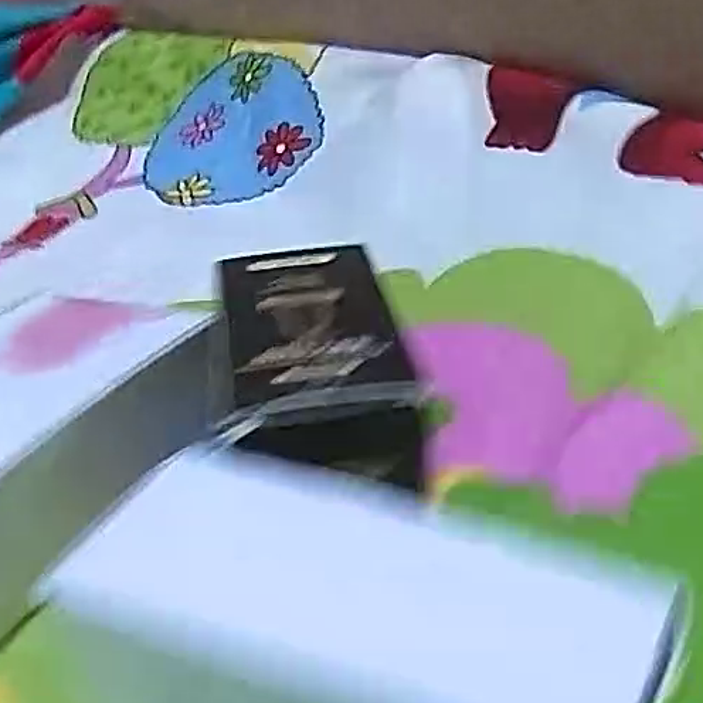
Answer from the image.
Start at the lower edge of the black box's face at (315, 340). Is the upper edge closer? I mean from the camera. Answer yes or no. no
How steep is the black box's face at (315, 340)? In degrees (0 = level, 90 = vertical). 2 deg
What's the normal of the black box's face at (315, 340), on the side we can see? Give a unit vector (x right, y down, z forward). x=-0.01, y=-0.89, z=-0.45
